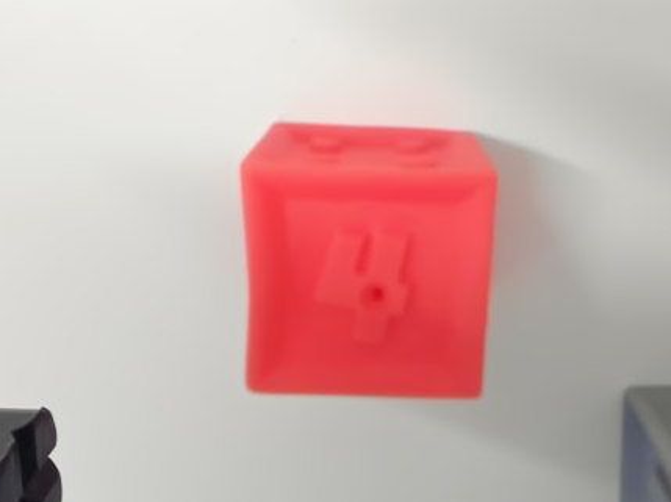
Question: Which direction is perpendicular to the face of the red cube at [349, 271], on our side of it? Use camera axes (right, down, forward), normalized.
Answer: (-0.02, 0.25, -0.97)

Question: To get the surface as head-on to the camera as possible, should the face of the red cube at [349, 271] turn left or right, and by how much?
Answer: 0°

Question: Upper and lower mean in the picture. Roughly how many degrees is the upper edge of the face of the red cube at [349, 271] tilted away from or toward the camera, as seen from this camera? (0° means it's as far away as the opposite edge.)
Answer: 16° toward the camera

